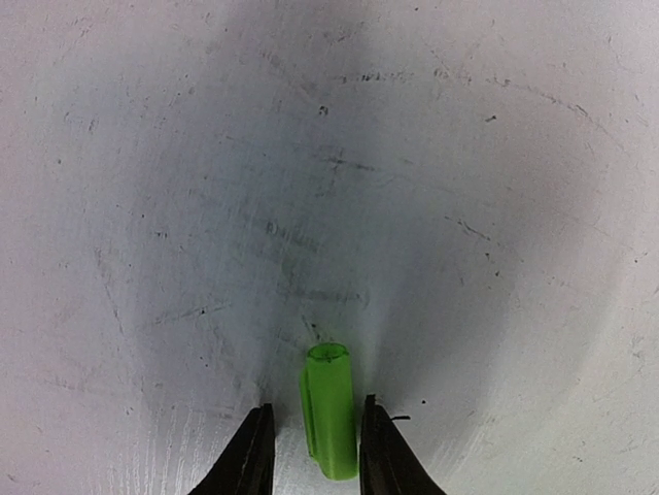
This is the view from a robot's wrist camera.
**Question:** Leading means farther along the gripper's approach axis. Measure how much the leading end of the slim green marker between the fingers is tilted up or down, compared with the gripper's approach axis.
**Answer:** 71° up

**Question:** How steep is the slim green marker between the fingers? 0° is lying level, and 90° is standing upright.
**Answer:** 1°

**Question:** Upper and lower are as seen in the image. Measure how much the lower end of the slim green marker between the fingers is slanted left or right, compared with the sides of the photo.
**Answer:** 5° right

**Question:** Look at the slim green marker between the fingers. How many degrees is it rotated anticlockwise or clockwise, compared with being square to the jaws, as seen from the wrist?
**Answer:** 4° anticlockwise

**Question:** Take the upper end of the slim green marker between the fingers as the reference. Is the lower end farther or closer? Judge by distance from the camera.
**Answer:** Farther

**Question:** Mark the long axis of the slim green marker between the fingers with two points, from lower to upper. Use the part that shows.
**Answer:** [335, 480] and [324, 343]

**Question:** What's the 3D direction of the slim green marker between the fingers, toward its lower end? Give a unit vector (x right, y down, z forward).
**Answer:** x=0.07, y=0.99, z=0.14

